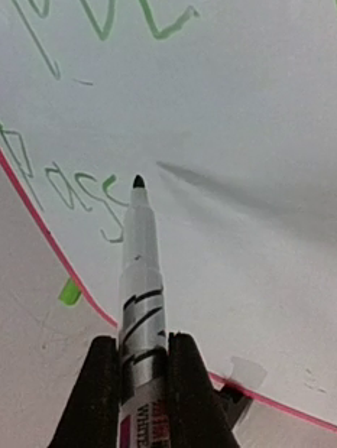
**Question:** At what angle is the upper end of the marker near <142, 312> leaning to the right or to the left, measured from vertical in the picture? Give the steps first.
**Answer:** Ends: upper <139, 176>; lower <146, 447>
Result: To the left by 2°.

